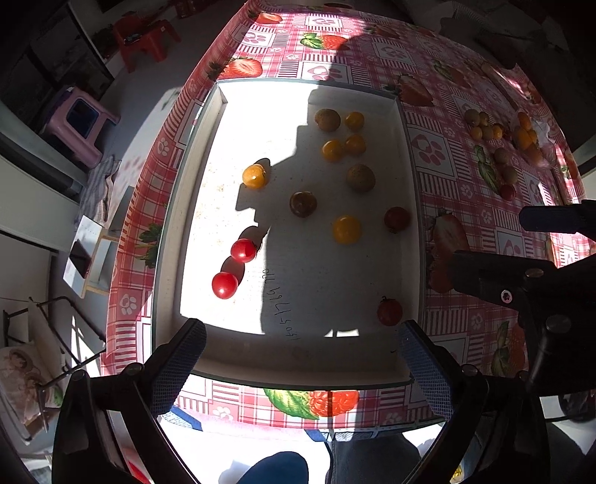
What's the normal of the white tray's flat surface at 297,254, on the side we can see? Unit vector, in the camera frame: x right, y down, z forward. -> (0.02, -0.24, -0.97)
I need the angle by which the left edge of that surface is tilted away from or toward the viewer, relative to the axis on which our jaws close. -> Toward the viewer by 1 degree
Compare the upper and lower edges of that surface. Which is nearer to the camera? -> The lower edge
